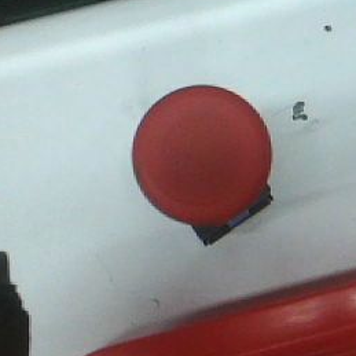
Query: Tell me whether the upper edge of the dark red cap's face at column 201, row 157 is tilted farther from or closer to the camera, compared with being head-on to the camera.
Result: Farther from the camera
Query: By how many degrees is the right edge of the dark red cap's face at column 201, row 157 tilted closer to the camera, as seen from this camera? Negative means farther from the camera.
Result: 4
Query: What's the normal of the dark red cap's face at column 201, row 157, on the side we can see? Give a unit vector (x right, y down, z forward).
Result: (-0.11, -0.19, -0.98)
